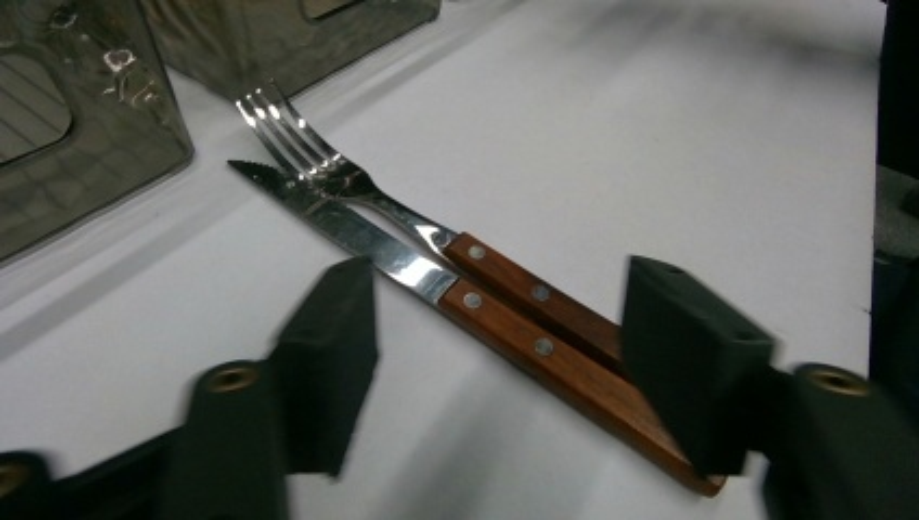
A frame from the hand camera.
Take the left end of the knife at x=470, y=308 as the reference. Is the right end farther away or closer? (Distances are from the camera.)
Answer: Closer
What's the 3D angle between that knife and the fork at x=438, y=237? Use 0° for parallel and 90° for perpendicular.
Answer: 1 degree
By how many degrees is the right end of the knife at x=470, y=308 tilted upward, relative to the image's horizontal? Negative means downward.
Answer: -33
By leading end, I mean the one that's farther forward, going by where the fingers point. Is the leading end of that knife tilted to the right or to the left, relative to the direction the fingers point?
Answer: Left
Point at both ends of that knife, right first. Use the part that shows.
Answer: x=726, y=477 and x=236, y=153
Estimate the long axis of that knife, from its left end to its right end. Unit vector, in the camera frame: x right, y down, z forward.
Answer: [0.80, 0.50, -0.32]
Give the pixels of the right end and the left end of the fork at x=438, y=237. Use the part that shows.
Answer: x=633, y=357 and x=231, y=110
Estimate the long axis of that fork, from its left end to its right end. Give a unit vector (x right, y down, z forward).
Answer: [0.80, 0.50, -0.33]
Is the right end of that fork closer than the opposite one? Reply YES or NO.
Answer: YES
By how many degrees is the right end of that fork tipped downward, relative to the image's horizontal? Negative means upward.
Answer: 32
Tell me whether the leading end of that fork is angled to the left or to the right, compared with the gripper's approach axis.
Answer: Left
